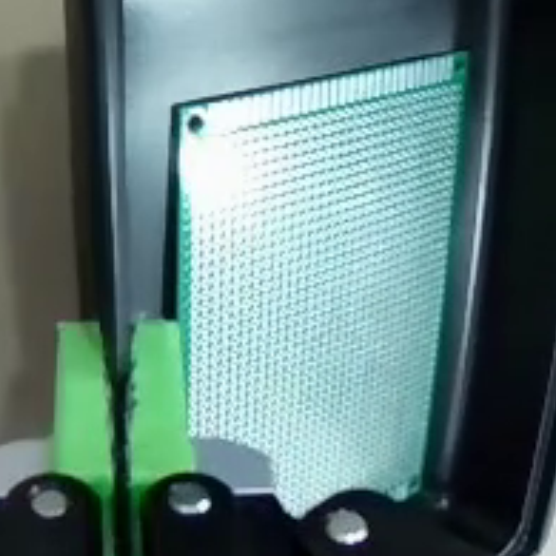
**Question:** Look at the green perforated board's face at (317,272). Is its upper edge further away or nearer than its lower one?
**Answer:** nearer

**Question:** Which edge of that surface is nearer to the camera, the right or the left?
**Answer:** the left edge

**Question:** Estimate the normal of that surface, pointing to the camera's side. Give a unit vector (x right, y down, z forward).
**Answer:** (0.58, 0.40, -0.71)

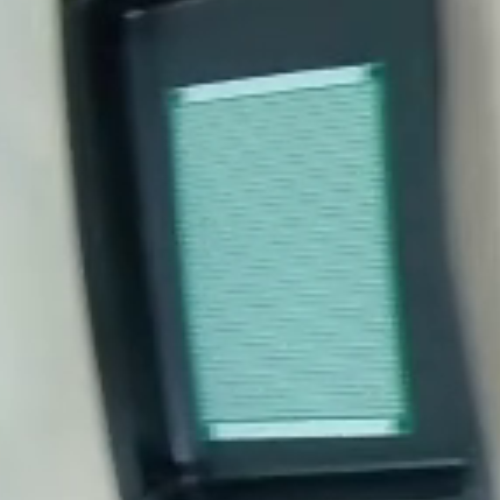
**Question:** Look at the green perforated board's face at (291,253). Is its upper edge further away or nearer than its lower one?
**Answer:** nearer

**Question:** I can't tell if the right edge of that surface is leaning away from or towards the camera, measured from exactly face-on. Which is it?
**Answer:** towards the camera

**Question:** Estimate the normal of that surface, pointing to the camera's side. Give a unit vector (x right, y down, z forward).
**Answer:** (-0.48, 0.13, -0.87)

